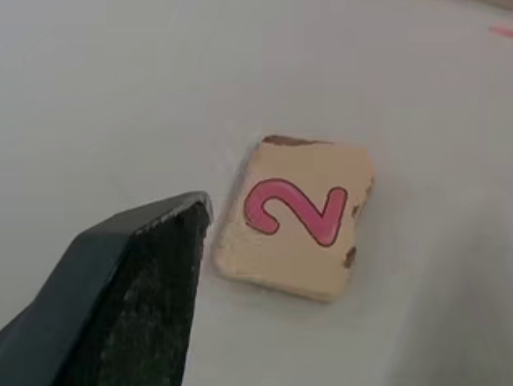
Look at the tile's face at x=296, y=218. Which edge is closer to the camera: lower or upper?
Lower.

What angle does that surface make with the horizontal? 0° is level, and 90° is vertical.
2°.

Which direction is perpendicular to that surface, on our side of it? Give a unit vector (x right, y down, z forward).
[-0.16, -0.49, -0.86]

